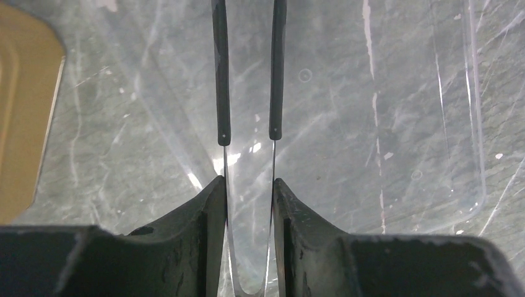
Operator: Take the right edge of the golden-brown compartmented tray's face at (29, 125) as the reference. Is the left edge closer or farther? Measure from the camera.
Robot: closer
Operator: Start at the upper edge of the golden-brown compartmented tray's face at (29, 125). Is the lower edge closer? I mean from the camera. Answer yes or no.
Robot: no
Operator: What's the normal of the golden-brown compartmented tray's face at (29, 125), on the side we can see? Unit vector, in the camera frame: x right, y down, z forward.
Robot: (0.88, 0.39, 0.29)
